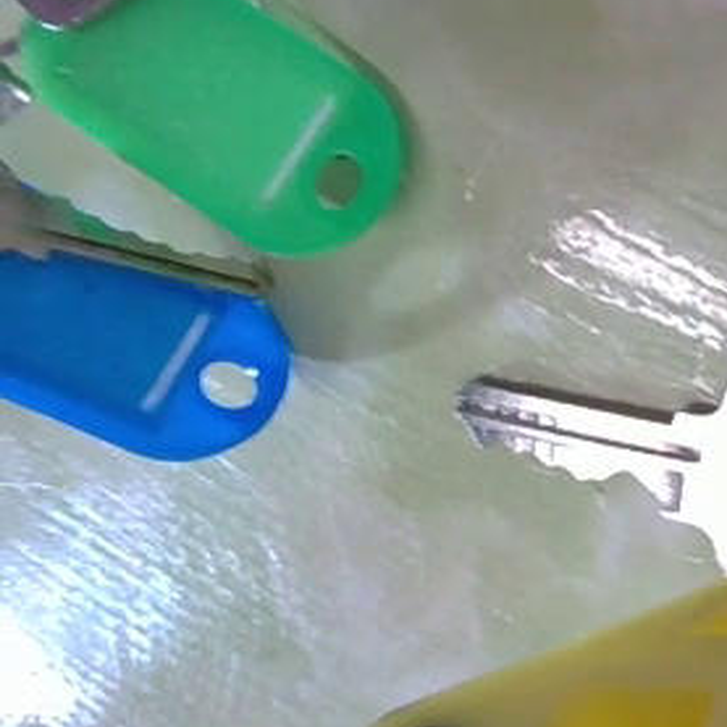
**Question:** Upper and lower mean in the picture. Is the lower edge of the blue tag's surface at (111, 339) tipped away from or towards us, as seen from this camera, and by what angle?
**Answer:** 4° towards

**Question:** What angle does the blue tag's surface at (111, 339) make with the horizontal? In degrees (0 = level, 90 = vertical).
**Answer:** 55°

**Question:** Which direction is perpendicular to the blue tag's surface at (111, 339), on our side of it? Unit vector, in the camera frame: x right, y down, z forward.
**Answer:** x=0.13, y=-0.04, z=-0.99

